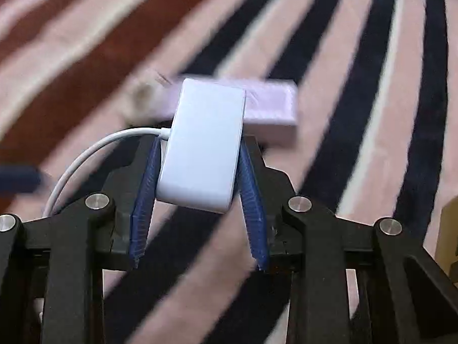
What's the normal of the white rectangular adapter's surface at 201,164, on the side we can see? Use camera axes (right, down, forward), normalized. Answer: (0.12, 0.03, -0.99)
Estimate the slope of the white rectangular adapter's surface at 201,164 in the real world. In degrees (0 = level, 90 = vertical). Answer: 26°
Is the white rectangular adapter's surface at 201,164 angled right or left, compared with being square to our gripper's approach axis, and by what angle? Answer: 0°
